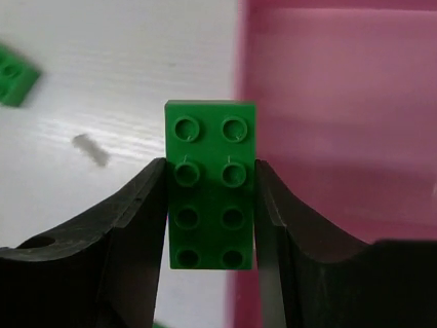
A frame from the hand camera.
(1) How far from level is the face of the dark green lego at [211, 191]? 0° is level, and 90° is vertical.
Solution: 11°
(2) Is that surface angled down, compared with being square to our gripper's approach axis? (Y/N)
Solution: N
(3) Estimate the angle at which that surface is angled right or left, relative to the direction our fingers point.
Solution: 0°
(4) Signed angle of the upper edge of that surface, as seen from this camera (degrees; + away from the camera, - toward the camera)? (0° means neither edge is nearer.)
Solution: -16
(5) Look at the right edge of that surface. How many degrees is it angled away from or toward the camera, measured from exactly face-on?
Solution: Toward by 2°
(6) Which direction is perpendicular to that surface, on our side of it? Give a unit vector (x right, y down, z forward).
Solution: (-0.03, 0.21, -0.98)
